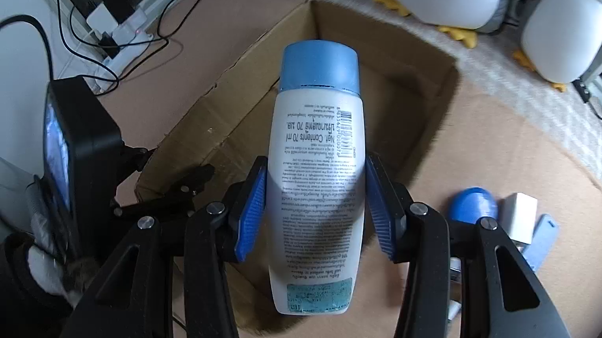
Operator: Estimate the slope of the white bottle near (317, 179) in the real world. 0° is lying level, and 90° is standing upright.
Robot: 11 degrees
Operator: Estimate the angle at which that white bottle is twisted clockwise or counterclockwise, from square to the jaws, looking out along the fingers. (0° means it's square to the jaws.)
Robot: Clockwise by 2 degrees
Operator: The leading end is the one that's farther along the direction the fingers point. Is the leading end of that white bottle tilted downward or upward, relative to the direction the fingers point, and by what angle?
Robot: Upward by 58 degrees
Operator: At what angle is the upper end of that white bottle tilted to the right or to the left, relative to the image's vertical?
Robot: To the right by 1 degree
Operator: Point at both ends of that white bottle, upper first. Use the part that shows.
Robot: (320, 40) and (313, 315)
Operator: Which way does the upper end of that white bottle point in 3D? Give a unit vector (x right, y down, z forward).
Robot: [0.04, -1.00, 0.02]
